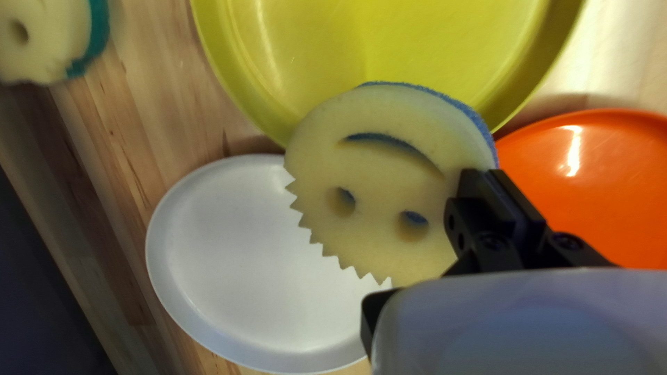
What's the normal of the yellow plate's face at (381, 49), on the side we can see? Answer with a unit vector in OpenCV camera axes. x=-0.09, y=0.42, z=-0.90
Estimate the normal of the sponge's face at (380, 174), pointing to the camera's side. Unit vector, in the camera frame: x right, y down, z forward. x=-0.33, y=0.45, z=-0.83
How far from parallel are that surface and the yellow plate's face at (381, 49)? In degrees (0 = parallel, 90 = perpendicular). 15°
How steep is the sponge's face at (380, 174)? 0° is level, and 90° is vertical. 14°
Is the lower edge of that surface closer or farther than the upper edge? farther
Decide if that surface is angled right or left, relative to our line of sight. left
